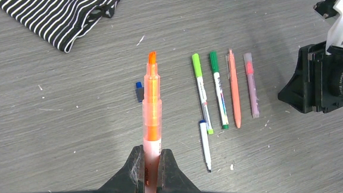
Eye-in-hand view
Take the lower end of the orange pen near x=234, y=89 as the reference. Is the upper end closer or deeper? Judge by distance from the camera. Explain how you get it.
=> Ends: upper x=229, y=49; lower x=239, y=127
Axis, lower to upper (right, down, forward): x=-0.07, y=-0.96, z=0.28
Result: deeper
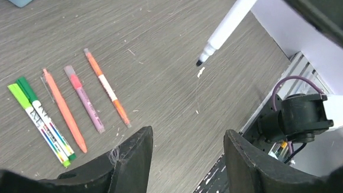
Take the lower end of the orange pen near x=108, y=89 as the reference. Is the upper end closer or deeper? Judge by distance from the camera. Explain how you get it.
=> Ends: upper x=85, y=48; lower x=130, y=127
Axis, lower to upper (right, down, forward): x=-0.50, y=-0.86, z=0.08
Result: deeper
